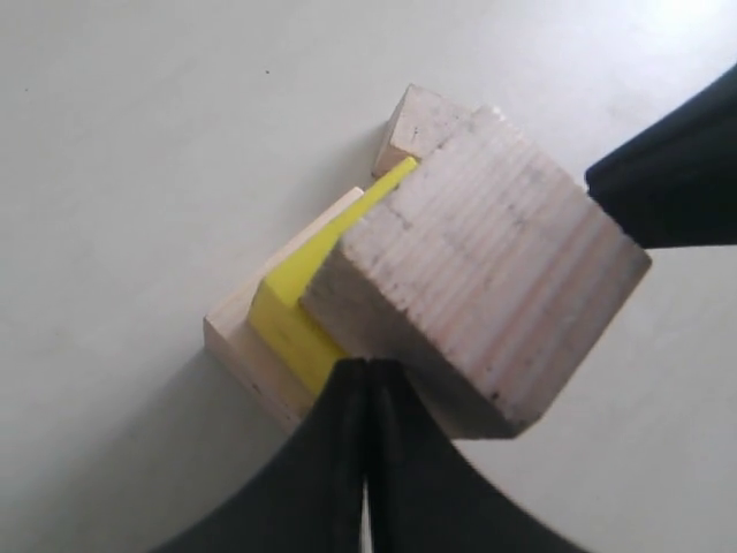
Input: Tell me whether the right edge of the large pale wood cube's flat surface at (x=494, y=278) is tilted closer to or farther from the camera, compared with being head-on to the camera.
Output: Farther from the camera
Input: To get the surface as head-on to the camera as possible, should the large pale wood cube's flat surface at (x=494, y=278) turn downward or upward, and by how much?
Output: Turn it 17° downward
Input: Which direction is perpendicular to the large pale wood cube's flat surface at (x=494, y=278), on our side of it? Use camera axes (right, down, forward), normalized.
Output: [0.27, -0.25, -0.93]
